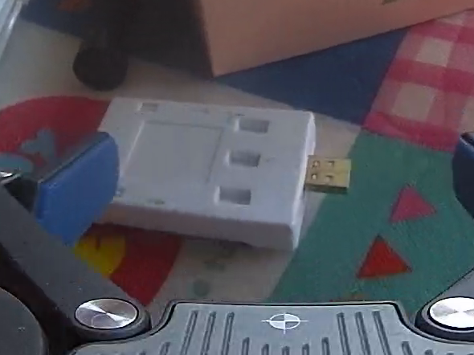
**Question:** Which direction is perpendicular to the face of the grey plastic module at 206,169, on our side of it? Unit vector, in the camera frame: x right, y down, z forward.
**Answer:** [-0.14, -0.59, -0.80]

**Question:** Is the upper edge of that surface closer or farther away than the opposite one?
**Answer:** Farther away.

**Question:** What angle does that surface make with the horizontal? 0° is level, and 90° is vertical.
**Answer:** 1 degree.

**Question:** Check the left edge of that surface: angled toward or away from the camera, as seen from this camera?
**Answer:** Away.

